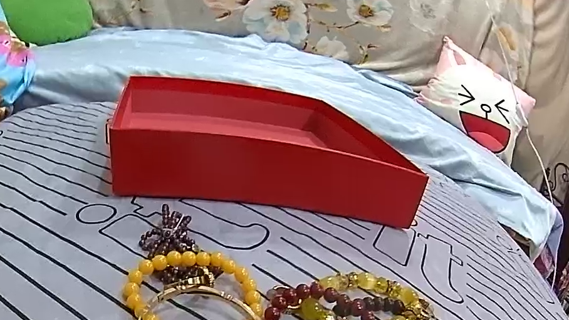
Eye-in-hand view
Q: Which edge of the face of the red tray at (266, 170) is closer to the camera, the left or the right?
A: Left.
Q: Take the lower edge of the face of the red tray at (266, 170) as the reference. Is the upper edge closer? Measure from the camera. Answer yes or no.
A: Yes.
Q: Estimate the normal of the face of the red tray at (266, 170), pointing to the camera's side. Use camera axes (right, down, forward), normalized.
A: (0.27, 0.37, -0.89)
